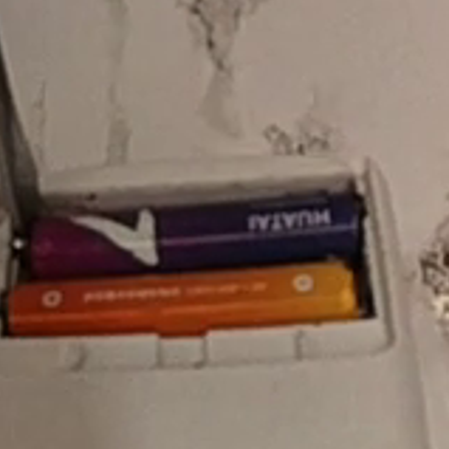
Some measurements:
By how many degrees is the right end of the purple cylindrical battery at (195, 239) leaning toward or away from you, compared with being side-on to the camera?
toward by 5 degrees
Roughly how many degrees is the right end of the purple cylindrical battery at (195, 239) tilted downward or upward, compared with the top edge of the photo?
up by 4 degrees
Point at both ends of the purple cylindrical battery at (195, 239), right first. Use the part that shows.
(362, 226) and (28, 248)
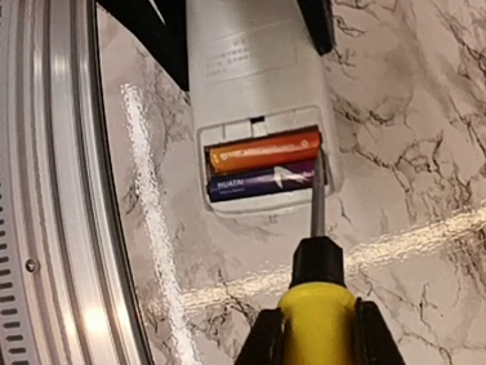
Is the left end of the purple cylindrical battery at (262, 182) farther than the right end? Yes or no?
yes
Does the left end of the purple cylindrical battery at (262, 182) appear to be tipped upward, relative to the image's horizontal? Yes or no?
no
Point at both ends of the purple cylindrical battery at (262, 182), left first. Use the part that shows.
(207, 190) and (316, 172)
